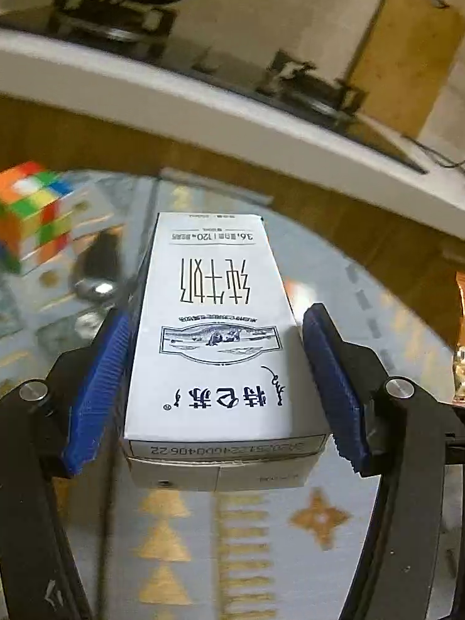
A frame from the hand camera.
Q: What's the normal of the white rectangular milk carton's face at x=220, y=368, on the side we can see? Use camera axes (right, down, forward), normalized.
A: x=0.07, y=-0.74, z=-0.67
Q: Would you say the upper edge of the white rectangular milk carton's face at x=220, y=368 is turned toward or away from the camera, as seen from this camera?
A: Away from the camera
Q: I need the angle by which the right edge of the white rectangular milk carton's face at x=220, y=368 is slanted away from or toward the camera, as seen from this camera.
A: 4° away from the camera
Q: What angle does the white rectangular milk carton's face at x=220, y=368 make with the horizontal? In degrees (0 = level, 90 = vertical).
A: 18°
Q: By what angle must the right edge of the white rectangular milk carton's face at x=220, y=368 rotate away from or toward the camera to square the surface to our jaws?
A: Turn it 2° toward the camera
